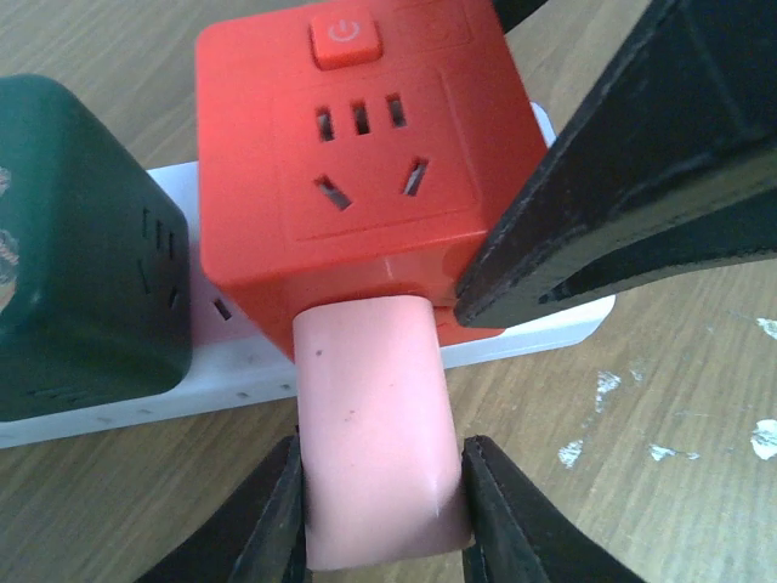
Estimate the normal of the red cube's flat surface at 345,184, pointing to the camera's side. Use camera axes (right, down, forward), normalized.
[-0.07, -0.37, -0.93]
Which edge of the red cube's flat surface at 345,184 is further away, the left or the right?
left
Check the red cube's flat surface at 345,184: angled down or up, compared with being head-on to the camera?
up
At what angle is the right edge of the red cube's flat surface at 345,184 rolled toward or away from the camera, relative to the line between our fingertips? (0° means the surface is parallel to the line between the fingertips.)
toward by 4°
